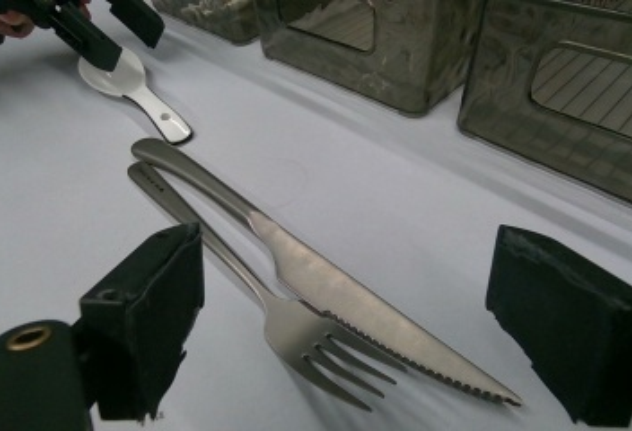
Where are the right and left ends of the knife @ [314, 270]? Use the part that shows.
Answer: [507, 425] and [143, 133]
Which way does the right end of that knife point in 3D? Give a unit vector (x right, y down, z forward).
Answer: x=0.71, y=0.49, z=-0.50
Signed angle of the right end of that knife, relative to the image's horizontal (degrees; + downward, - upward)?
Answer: 39
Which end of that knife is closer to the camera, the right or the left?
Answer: Right.
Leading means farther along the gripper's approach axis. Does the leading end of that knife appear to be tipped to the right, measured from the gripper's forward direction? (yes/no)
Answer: No.
